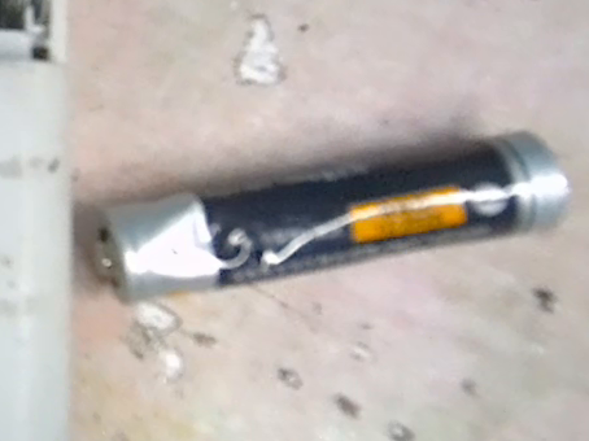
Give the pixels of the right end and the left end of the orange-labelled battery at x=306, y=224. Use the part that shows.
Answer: x=566, y=173 and x=99, y=265
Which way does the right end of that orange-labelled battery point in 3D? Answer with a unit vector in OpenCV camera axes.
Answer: (0.91, -0.22, 0.34)
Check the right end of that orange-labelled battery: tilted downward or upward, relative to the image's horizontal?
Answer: up
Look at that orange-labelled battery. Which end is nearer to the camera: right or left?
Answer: left
